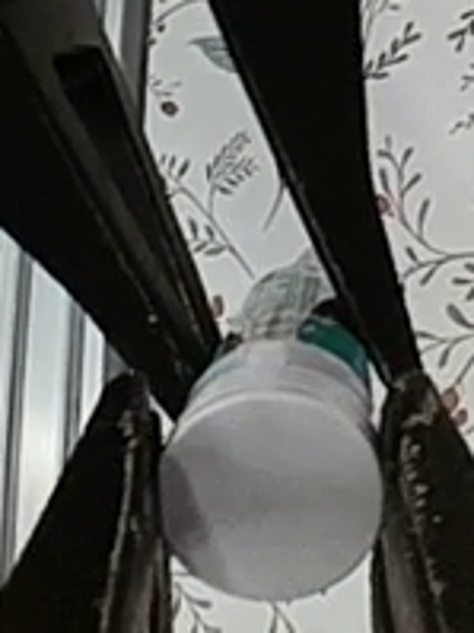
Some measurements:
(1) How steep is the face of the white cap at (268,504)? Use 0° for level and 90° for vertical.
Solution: 34 degrees.
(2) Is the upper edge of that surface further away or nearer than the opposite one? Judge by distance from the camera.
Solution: Nearer.
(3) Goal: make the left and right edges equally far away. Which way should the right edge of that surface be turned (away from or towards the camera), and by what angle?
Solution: Turn it 7 degrees away from the camera.
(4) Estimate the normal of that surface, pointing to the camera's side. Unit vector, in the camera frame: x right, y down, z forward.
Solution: [-0.13, 0.24, -0.96]
